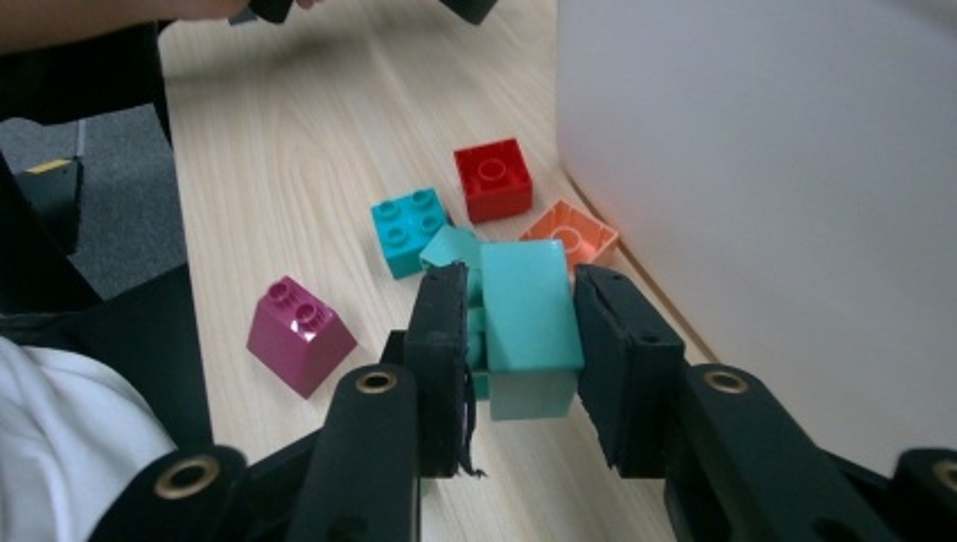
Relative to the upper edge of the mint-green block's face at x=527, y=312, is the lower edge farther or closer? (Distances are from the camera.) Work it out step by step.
Normal (right, down, forward): (0.00, -0.55, -0.83)
Result: Closer.

